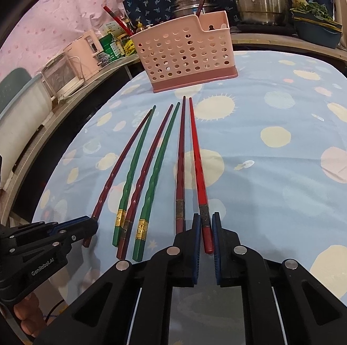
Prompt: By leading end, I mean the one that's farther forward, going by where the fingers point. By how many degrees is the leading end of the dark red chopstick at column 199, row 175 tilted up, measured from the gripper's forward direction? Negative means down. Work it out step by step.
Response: Ends: upper column 190, row 97; lower column 210, row 253
Axis, lower to upper (right, down, forward): [0.00, -0.77, 0.63]
Fingers: [0.19, -0.22, 0.96]
Result: 38

